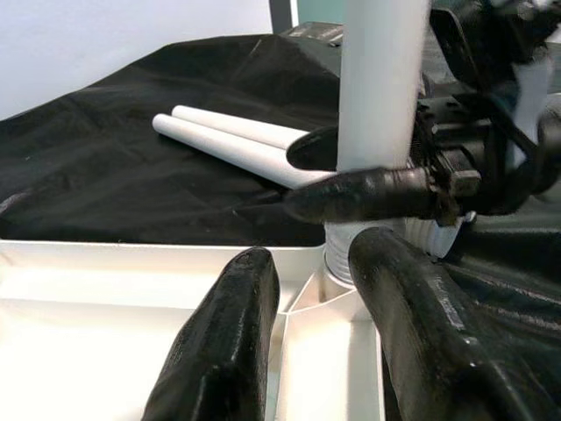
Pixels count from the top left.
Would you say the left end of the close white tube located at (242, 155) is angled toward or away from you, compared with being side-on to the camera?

Away.

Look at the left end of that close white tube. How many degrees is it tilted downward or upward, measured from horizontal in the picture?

Up by 24°.

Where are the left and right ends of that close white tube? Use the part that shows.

(154, 116) and (324, 191)

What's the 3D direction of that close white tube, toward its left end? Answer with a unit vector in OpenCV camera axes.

(-0.74, -0.39, 0.55)

